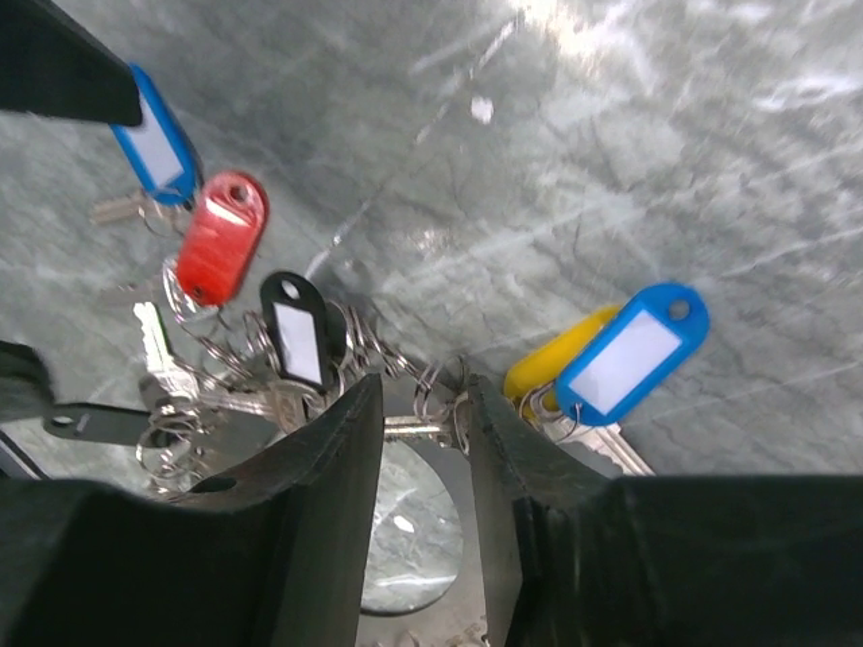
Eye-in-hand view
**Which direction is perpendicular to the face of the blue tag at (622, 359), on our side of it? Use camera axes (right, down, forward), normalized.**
(-0.22, 0.29, -0.93)

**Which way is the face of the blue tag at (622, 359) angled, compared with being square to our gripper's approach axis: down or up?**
Up.

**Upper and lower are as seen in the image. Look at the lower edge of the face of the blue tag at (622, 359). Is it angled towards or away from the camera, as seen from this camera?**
Away from the camera.

